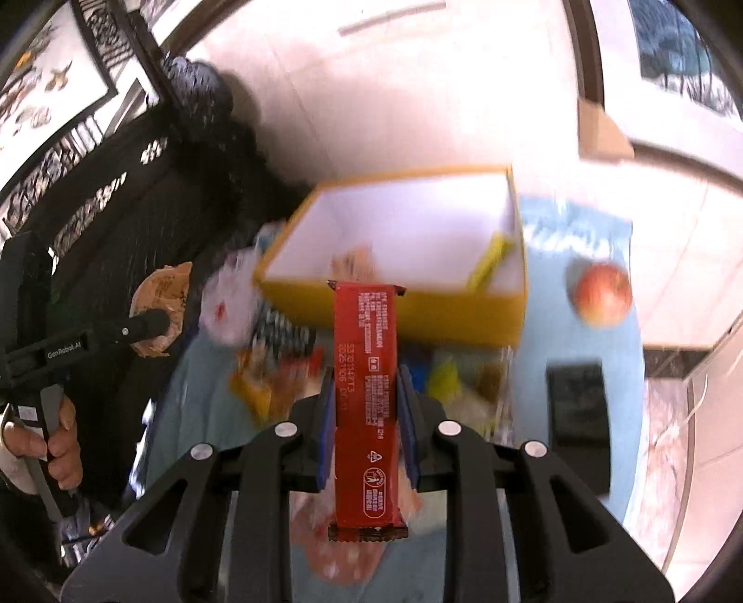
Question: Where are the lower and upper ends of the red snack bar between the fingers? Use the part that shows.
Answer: x=367, y=541 and x=365, y=282

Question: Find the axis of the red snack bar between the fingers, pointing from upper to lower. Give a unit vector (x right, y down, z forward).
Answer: (0.01, 0.94, -0.34)

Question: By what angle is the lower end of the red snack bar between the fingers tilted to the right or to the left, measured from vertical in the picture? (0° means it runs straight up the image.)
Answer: 0 degrees

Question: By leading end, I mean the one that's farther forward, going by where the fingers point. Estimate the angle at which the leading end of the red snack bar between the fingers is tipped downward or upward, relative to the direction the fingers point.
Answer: up by 56 degrees

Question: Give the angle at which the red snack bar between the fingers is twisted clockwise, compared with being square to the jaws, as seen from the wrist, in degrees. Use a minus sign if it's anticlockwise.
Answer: -1

